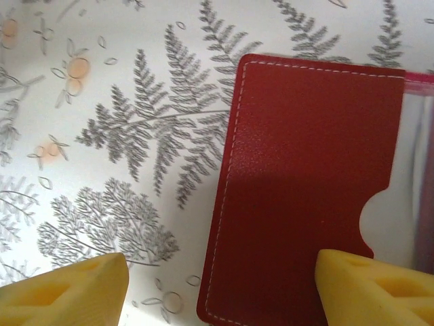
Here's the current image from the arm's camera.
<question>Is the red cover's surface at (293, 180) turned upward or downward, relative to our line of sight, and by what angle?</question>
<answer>0 degrees</answer>
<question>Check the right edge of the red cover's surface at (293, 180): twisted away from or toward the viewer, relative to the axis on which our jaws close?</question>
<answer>Toward</answer>
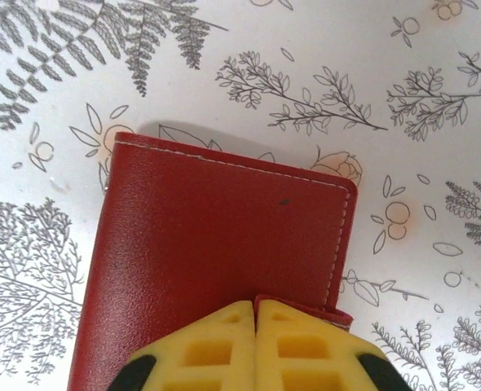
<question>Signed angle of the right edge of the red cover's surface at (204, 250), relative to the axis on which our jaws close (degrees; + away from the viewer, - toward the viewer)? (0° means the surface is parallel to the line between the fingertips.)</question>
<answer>3</answer>
